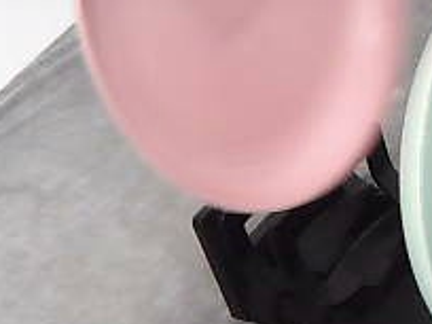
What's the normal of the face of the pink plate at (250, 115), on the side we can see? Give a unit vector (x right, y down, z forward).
[-0.39, -0.09, -0.92]

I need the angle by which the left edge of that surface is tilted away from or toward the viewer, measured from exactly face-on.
21° away from the viewer

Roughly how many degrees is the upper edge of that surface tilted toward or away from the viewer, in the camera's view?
8° away from the viewer

